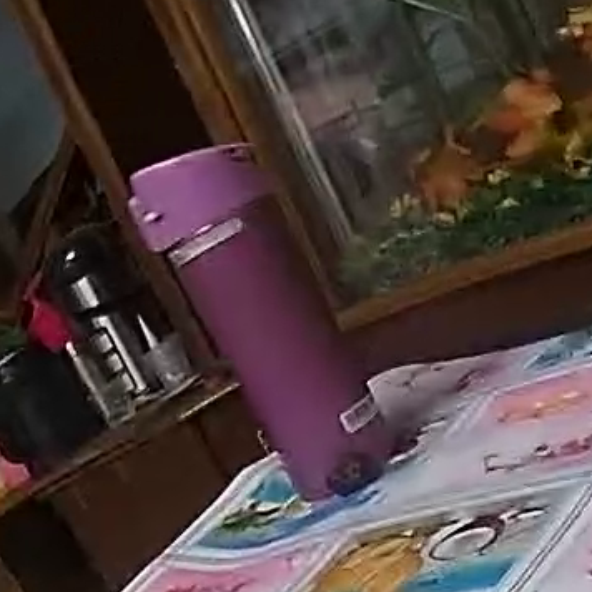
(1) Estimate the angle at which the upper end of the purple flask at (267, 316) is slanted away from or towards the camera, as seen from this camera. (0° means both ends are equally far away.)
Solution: 3 degrees towards
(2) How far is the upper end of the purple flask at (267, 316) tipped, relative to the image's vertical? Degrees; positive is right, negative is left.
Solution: -28
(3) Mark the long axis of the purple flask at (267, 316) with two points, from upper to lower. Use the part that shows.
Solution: (177, 147) and (360, 488)
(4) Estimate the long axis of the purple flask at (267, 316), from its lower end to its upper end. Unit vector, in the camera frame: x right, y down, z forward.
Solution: x=-0.47, y=-0.88, z=-0.04
